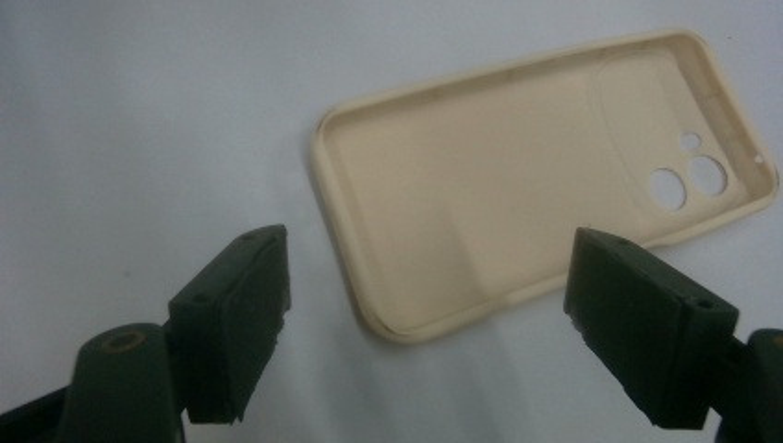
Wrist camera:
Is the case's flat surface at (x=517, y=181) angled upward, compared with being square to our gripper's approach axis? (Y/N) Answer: Y
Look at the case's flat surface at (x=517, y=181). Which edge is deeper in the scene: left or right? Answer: right
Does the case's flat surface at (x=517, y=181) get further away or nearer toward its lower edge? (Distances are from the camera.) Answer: nearer
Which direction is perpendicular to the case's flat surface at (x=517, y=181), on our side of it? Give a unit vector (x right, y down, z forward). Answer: x=0.16, y=-0.21, z=-0.96
